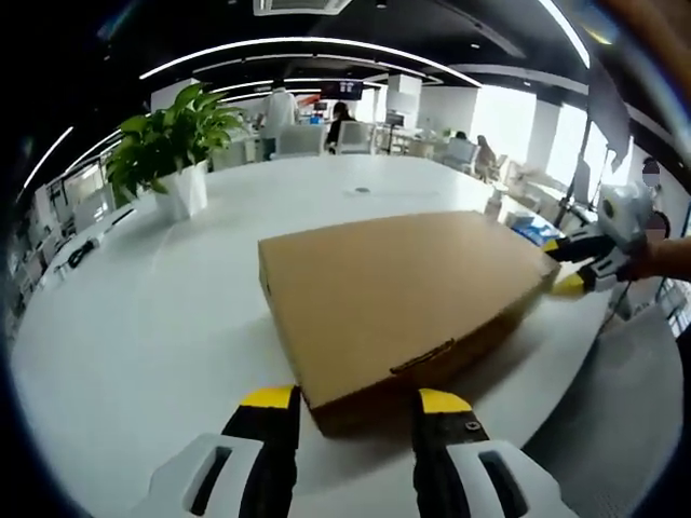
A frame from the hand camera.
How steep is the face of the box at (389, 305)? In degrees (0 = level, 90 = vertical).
1 degree
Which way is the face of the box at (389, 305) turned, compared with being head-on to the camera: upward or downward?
upward
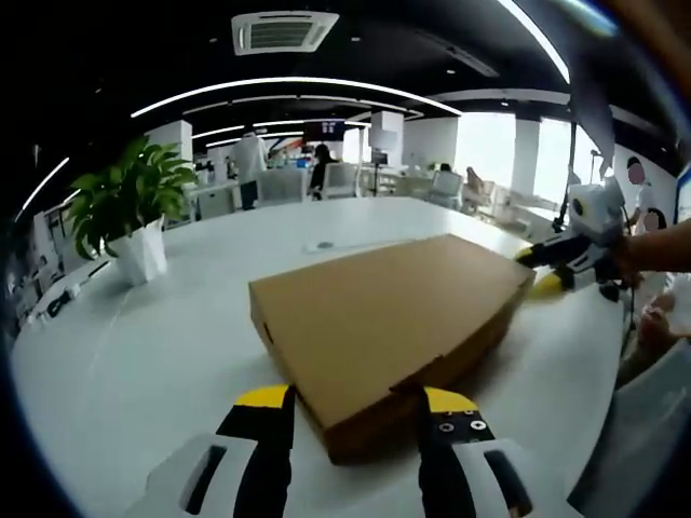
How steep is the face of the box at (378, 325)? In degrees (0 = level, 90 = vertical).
2 degrees
